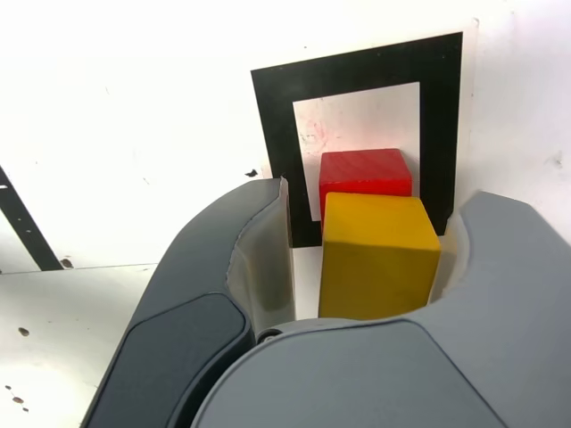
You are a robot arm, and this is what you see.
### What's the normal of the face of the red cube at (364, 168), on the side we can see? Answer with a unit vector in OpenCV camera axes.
[-0.11, -0.87, -0.48]

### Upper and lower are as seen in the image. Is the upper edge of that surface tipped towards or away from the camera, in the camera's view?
away

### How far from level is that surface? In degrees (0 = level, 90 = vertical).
90°

